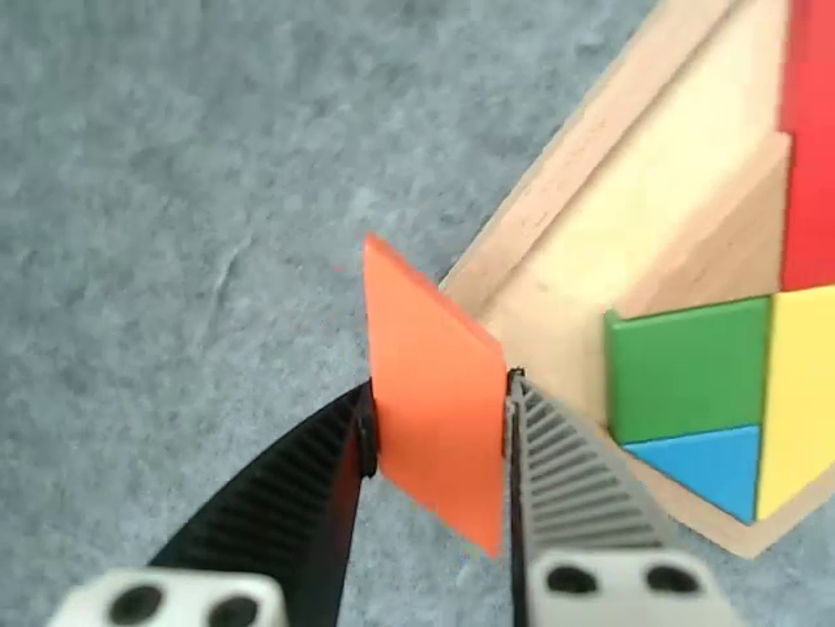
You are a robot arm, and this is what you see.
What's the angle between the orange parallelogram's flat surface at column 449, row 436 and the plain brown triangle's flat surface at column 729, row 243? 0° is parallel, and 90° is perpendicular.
17 degrees
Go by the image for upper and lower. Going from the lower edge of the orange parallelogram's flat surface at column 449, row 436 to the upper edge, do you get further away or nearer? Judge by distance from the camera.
Nearer
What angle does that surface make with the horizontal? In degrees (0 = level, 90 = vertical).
17 degrees
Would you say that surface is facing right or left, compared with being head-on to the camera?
Left
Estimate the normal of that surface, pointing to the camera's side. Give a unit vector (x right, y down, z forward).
x=-0.31, y=0.47, z=-0.83
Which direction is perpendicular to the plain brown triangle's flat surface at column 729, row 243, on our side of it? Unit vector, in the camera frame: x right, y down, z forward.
x=-0.02, y=0.41, z=-0.91
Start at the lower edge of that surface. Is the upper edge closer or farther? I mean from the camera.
Closer
